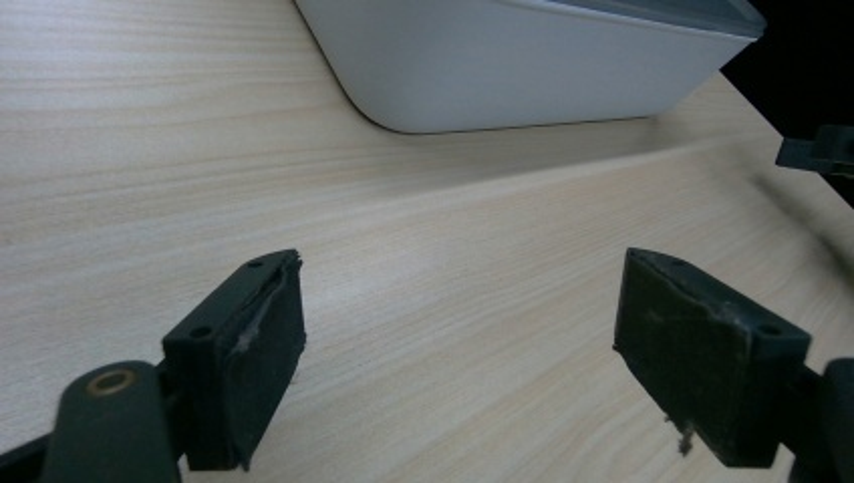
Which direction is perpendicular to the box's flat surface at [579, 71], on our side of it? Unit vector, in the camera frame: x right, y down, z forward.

[0.42, 0.86, -0.28]

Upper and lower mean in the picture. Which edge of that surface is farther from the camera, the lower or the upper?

the lower edge

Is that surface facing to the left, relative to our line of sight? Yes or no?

no

